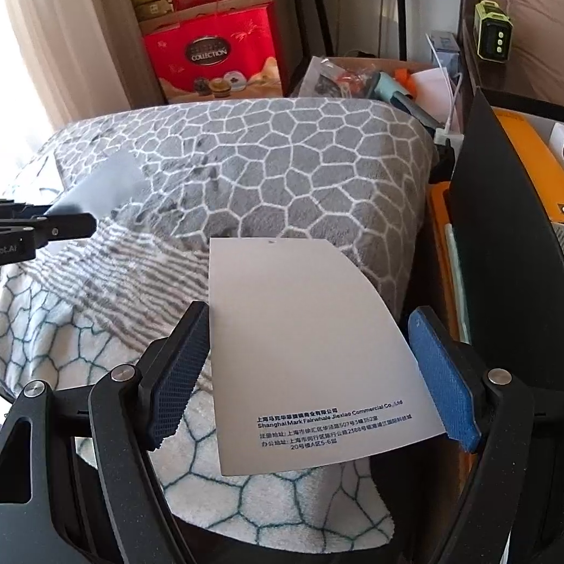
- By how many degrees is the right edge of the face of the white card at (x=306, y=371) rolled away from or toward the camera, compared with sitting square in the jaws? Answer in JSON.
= {"direction": "away", "degrees": 6}
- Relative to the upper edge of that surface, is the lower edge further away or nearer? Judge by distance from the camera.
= Nearer
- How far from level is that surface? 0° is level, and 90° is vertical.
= 16°
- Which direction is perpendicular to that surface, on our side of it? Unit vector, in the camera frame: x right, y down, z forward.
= x=0.05, y=-0.67, z=-0.75
